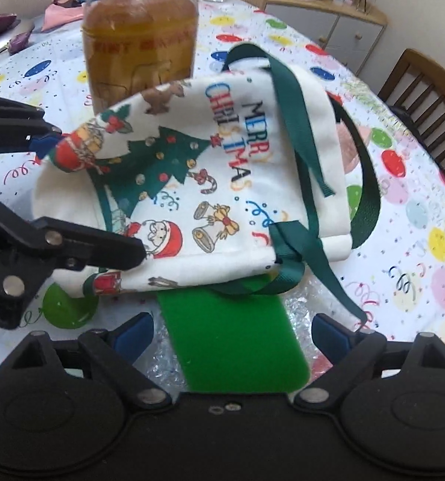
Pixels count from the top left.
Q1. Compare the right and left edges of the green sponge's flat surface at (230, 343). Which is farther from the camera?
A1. the right edge

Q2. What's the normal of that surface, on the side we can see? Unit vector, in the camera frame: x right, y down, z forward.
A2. [0.13, -0.40, -0.91]

